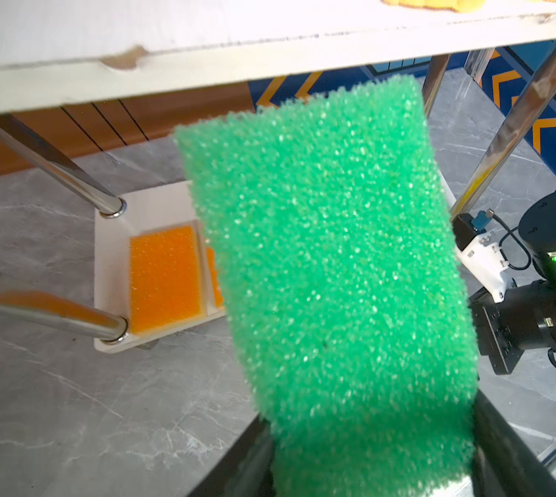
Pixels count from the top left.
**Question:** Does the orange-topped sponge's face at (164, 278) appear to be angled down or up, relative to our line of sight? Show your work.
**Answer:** Normal (right, down, forward): [-0.15, -0.43, -0.89]
Result: Up.

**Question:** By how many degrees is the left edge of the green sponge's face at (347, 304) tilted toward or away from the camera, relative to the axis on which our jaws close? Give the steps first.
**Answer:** Normal (right, down, forward): [-0.19, -0.01, -0.98]
Line between the fingertips: [0.94, 0.00, -0.33]
Result: 8° toward.

